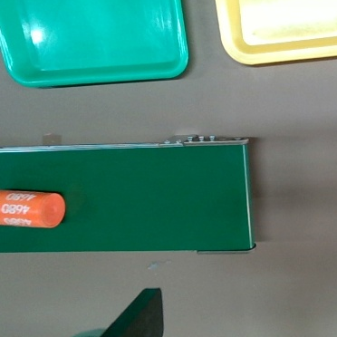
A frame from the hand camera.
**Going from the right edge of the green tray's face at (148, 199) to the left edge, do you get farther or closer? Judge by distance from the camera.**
Farther.

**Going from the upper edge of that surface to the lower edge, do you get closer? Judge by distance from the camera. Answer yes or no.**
No.

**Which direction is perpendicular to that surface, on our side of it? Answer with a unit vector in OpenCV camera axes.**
[-0.35, 0.25, -0.90]

